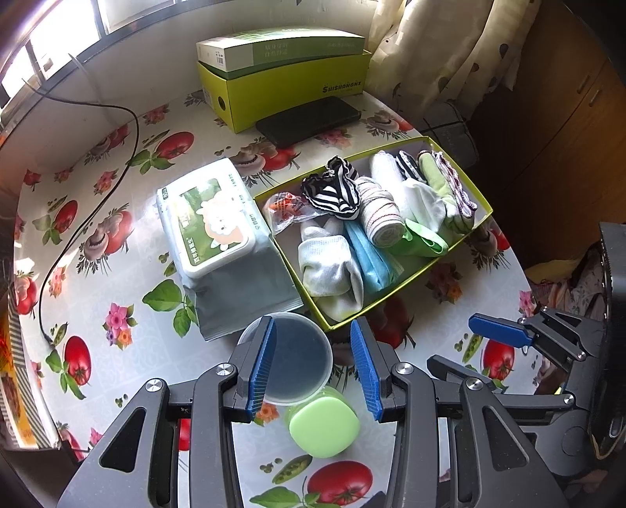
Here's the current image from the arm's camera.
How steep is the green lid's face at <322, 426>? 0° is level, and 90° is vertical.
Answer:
1°
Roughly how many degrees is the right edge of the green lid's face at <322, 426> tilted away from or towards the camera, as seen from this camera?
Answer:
8° away from the camera
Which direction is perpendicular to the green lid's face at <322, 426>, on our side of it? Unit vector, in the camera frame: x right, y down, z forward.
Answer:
[0.09, -0.39, -0.92]
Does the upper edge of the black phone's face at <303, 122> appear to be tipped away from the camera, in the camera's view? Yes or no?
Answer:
Yes
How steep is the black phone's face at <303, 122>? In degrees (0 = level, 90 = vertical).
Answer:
1°
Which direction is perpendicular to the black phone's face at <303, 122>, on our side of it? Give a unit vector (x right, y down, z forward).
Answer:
[0.07, -0.37, -0.93]
